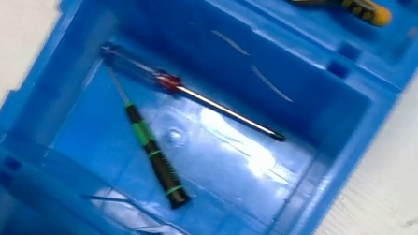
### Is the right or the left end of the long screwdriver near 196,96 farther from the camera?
left

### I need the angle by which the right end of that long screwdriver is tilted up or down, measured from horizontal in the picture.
26 degrees down

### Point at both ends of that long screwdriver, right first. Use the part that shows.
284,139 and 101,50

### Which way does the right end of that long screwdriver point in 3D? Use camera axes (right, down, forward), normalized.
x=0.89, y=0.42, z=-0.19

